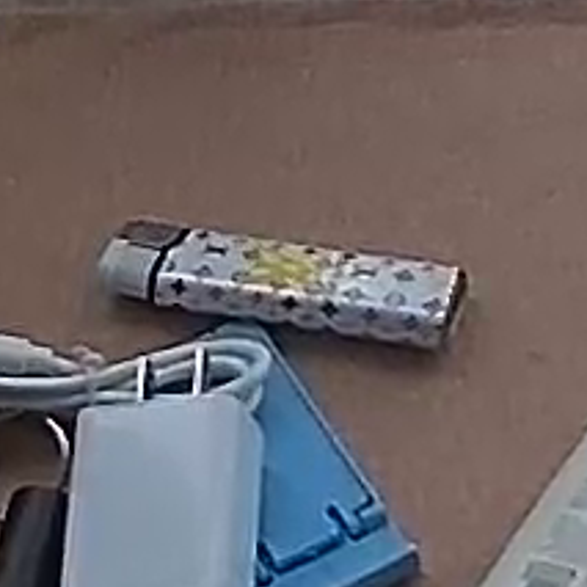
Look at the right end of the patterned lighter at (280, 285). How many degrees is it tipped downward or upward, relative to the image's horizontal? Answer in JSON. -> {"direction": "down", "degrees": 9}
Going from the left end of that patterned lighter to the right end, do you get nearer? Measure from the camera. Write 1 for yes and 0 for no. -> 1
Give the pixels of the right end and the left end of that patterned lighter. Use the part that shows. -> (461, 313) and (99, 255)
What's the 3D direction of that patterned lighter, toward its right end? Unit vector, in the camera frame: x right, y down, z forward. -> (0.95, 0.15, -0.27)
